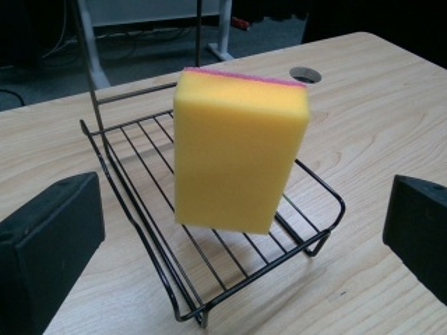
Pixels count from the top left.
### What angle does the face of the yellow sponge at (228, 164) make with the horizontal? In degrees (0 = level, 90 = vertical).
88 degrees

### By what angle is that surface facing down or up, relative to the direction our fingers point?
27 degrees down

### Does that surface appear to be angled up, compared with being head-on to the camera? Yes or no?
no

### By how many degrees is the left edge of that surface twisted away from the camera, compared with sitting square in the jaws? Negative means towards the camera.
6

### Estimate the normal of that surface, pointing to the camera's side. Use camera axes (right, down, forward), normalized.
[-0.08, 0.69, -0.72]

